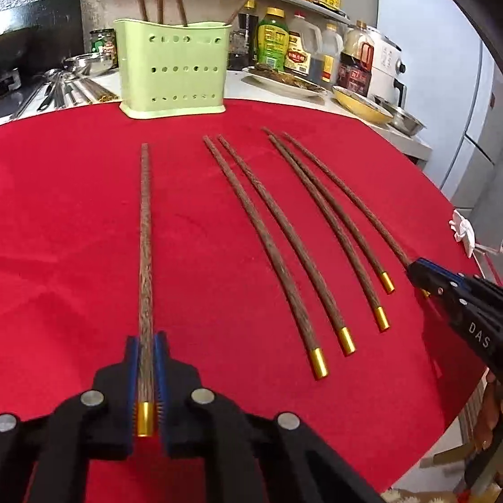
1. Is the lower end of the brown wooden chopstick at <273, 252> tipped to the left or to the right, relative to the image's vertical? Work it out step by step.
Ends: lower <322, 378>; upper <204, 136>
Result: To the right.
